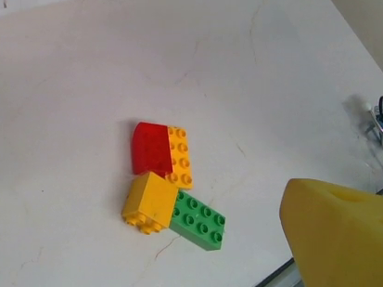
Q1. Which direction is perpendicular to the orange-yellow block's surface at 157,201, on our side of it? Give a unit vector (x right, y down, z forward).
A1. (0.58, -0.31, -0.76)

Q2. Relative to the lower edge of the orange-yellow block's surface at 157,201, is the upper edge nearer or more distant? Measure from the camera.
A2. more distant

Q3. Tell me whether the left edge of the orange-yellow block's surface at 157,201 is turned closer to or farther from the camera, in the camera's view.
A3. closer

